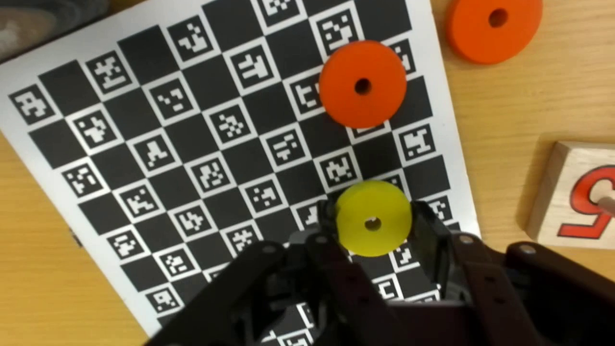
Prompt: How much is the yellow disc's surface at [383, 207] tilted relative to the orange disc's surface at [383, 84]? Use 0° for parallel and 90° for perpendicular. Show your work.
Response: Normal (right, down, forward): (-0.02, 0.31, -0.95)
Other normal: (-0.01, 0.35, -0.94)
Result: 2 deg.

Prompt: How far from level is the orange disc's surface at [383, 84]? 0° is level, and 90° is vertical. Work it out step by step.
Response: Normal (right, down, forward): (-0.01, 0.35, -0.94)
Up: (0.01, 0.36, -0.93)
Result: 1 deg.

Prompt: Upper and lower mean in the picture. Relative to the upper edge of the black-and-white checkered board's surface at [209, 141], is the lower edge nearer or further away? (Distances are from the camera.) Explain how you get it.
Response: Normal (right, down, forward): (0.01, 0.36, -0.93)
Result: Further away.

